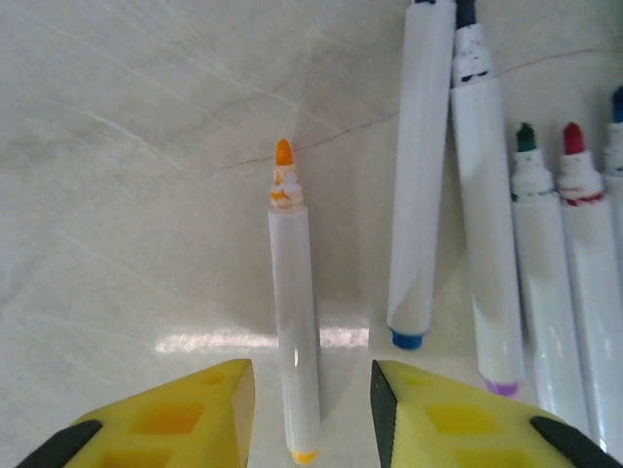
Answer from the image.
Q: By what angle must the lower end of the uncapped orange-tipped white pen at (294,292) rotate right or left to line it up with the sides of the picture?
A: turn it 4 degrees left
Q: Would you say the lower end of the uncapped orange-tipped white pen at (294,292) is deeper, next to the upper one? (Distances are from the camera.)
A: yes
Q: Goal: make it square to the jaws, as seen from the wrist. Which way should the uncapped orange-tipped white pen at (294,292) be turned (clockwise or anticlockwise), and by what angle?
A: turn it 3 degrees clockwise
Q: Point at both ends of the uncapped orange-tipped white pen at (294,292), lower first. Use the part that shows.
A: (307,464) and (282,138)
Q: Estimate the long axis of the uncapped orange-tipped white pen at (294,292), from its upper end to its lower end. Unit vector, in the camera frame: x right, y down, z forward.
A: x=0.06, y=0.95, z=0.32
